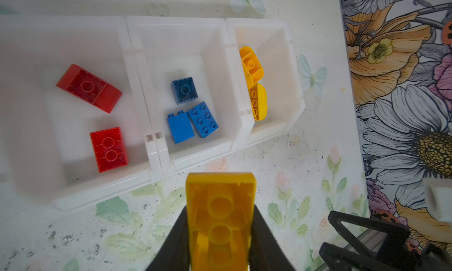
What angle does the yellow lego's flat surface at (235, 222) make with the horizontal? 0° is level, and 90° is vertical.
25 degrees
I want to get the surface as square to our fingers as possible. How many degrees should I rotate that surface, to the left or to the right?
turn it left by 2 degrees
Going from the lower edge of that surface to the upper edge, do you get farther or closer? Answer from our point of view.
closer
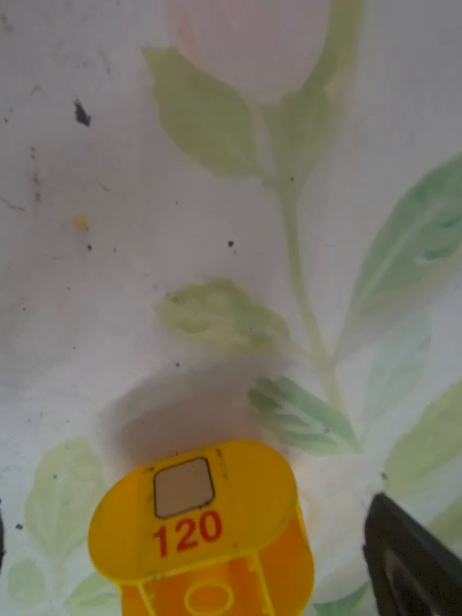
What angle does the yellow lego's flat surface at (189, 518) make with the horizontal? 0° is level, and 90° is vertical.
88 degrees
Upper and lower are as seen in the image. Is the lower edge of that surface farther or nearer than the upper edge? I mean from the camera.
nearer
